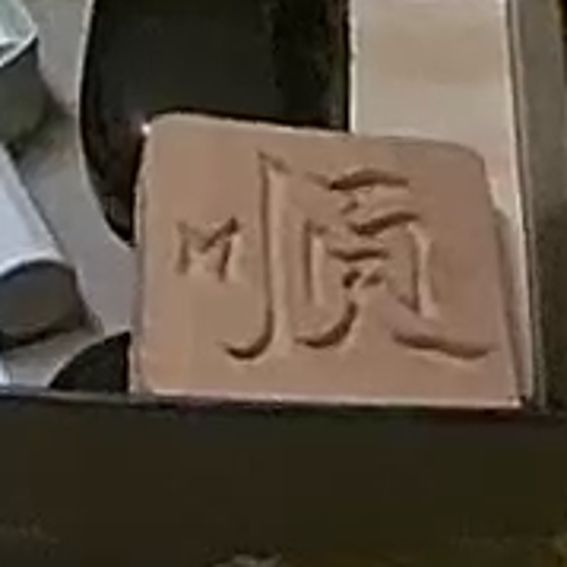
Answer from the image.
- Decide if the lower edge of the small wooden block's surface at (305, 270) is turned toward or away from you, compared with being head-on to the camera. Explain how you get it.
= Normal (right, down, forward): [0.17, -0.71, -0.69]
Result: Toward me.
